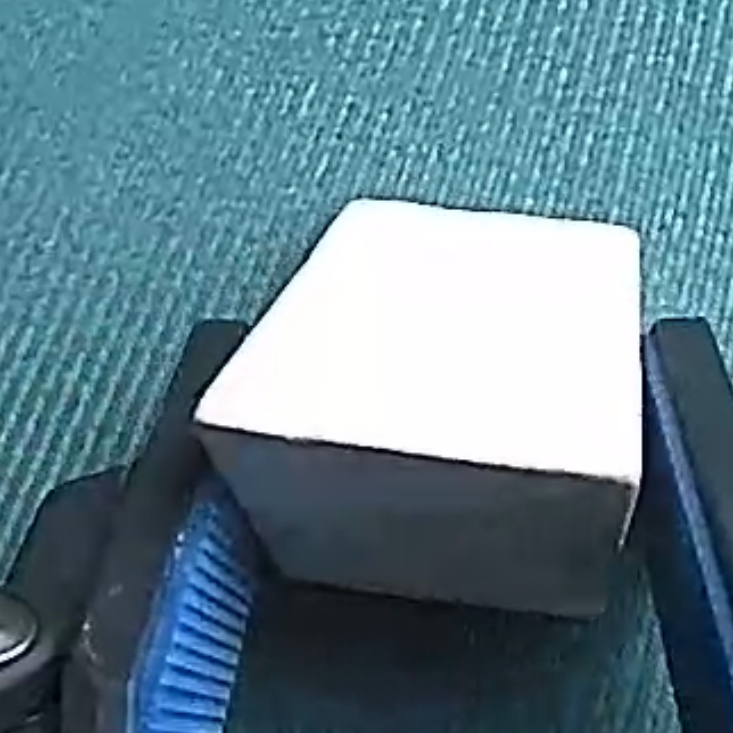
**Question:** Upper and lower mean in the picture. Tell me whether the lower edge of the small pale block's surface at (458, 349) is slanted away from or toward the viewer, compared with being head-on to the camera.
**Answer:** Toward the viewer.

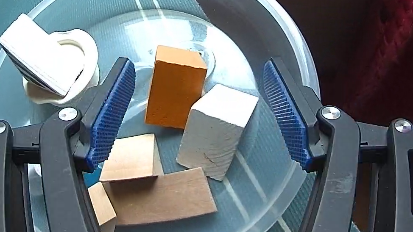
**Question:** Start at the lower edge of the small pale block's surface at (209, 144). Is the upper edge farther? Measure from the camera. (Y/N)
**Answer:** N

